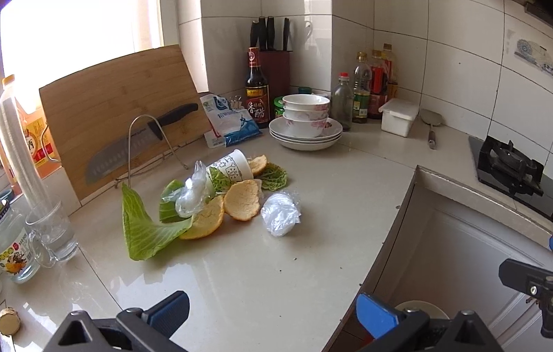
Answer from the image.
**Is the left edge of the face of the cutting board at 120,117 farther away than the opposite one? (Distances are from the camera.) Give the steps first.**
Normal (right, down, forward): x=0.74, y=-0.10, z=-0.66
Result: nope

